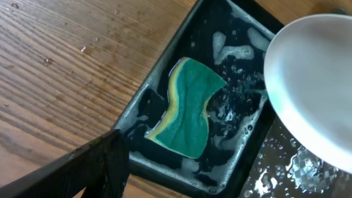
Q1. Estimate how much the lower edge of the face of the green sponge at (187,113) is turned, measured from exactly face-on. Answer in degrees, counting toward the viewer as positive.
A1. -8

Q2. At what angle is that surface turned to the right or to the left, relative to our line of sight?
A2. To the right by 14 deg.

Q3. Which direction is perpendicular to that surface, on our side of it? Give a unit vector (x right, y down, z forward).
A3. (0.21, 0.09, -0.98)

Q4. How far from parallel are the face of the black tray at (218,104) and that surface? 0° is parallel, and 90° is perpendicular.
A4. 2 deg.

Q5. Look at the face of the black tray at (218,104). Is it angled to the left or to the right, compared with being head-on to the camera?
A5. To the right.

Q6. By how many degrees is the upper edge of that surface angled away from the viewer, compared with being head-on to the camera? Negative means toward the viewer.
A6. -5

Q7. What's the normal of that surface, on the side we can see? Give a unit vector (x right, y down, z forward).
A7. (0.23, 0.07, -0.97)

